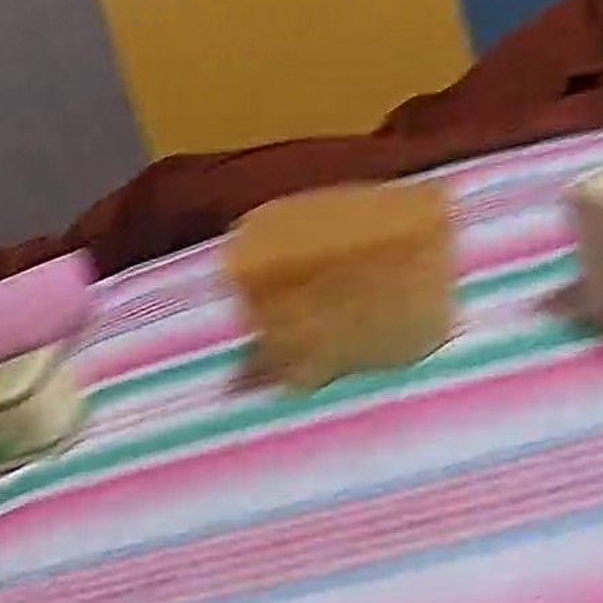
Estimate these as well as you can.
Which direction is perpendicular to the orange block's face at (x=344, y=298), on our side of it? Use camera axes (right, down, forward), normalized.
[0.01, 0.54, -0.84]

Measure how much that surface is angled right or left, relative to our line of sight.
Right by 3 degrees.

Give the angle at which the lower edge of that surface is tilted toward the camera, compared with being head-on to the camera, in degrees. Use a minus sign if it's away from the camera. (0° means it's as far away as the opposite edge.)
-33

